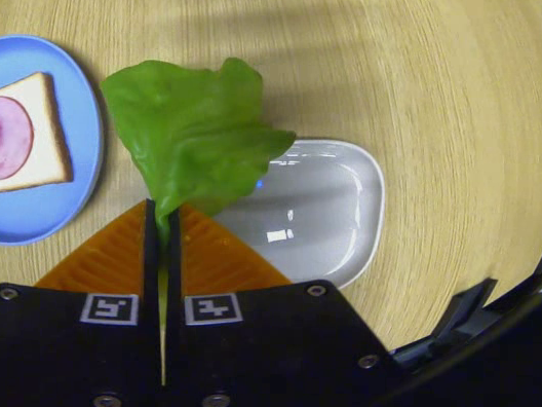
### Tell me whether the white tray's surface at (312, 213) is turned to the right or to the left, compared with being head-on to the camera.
right

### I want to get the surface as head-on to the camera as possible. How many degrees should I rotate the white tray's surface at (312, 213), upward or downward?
turn it up by 13 degrees

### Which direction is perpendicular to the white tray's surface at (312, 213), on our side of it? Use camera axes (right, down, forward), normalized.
x=0.11, y=0.19, z=-0.98

